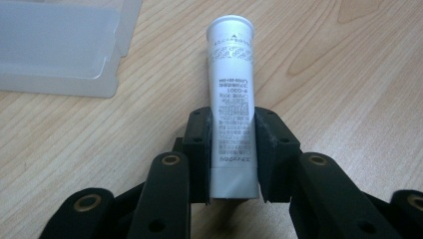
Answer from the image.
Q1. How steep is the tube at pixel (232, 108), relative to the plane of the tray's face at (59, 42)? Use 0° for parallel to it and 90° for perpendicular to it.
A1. 7 degrees

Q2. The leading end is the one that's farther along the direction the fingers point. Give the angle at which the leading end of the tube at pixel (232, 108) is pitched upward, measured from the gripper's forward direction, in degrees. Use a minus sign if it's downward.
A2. 59

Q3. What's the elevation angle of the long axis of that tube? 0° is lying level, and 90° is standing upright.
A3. 9 degrees

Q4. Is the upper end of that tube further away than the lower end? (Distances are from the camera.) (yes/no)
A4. Yes

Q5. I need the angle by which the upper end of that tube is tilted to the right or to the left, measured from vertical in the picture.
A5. Left by 1 degree

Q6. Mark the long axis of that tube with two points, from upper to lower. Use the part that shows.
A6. (231, 15) and (234, 198)

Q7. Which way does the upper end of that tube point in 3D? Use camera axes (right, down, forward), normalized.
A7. [0.01, -0.97, 0.23]

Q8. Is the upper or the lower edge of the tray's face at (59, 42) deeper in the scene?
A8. Upper

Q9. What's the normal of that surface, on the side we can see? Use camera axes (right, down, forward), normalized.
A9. [0.05, -0.34, -0.94]

